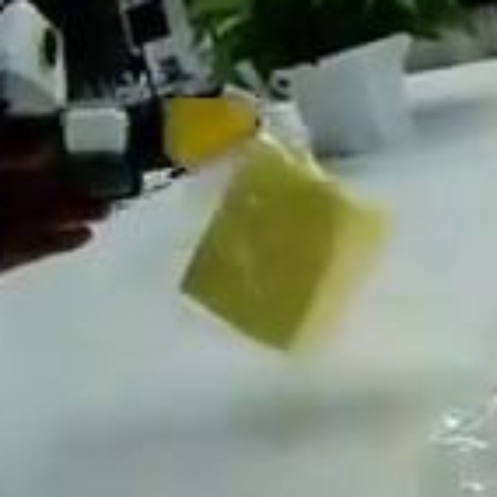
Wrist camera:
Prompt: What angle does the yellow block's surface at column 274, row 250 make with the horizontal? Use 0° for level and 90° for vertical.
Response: 67 degrees.

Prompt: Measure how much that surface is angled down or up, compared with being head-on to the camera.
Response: 0 degrees.

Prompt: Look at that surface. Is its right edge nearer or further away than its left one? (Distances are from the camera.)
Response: Nearer.

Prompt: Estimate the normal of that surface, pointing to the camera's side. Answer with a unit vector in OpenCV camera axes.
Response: (-0.38, 0.00, -0.92)

